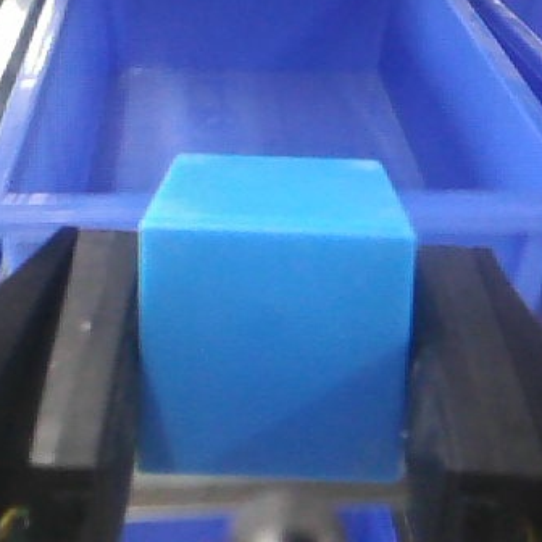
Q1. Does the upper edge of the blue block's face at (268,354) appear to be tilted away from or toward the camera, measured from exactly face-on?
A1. toward

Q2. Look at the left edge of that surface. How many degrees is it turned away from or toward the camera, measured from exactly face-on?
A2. 0 degrees

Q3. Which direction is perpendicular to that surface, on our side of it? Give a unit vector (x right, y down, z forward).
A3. (0.01, 0.51, -0.86)

